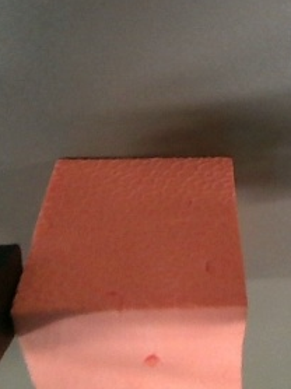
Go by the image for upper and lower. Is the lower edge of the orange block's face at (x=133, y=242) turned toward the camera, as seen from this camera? yes
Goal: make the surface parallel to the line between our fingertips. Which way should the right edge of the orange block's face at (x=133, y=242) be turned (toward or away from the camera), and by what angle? turn it 1 degree toward the camera
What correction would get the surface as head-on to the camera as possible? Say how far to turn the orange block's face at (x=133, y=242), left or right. turn it 7 degrees right
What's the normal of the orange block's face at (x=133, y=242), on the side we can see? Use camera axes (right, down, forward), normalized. (-0.08, -0.73, -0.68)
